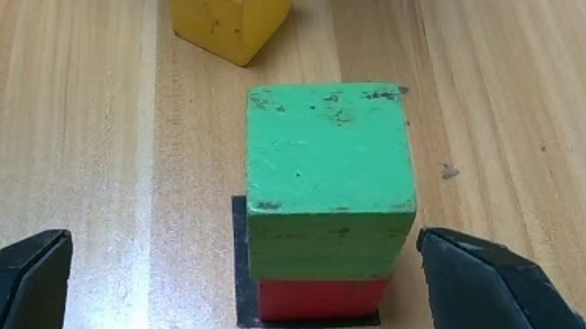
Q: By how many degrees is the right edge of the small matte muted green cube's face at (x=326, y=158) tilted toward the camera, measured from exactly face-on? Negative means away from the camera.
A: -7
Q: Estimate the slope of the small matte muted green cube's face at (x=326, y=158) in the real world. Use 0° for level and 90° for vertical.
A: 1 degree
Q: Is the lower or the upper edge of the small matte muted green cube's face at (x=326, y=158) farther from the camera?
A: the upper edge
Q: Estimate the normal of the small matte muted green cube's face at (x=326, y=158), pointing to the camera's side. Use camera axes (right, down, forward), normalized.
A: (0.06, -0.56, -0.83)
